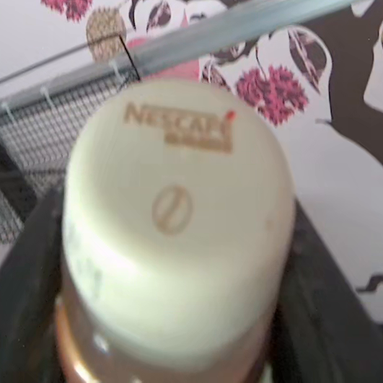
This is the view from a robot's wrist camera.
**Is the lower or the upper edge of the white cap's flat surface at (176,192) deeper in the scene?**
upper

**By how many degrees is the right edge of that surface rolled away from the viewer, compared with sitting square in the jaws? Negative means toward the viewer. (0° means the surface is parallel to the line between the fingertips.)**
4

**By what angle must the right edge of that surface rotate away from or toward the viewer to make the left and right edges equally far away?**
turn it toward the viewer by 5°

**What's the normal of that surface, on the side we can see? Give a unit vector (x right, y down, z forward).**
(0.10, -0.41, -0.91)

